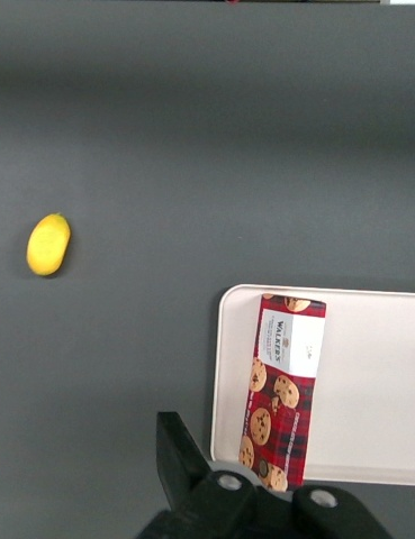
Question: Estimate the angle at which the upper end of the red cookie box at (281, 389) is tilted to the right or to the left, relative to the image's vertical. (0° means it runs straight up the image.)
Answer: right by 8 degrees

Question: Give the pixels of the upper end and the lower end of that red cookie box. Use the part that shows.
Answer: (295, 297) and (267, 487)

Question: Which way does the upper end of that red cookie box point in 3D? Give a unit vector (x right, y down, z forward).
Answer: x=0.13, y=-0.99, z=0.06

